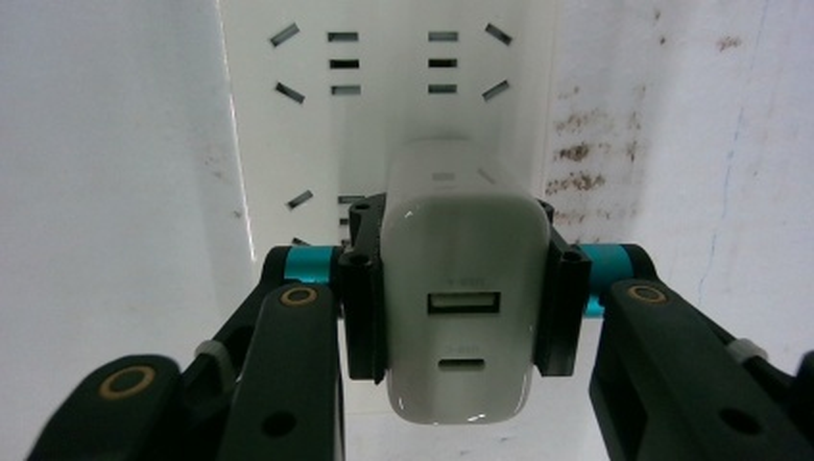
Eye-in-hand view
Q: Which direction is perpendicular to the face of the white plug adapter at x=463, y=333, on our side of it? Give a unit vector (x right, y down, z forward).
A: x=0.04, y=0.35, z=-0.93
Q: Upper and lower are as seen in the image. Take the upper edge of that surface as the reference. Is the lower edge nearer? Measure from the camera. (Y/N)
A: N
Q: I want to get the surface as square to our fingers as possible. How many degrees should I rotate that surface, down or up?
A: turn it 3 deg up
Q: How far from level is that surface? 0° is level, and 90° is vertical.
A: 3 deg
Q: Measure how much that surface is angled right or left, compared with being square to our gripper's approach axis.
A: 2 deg right
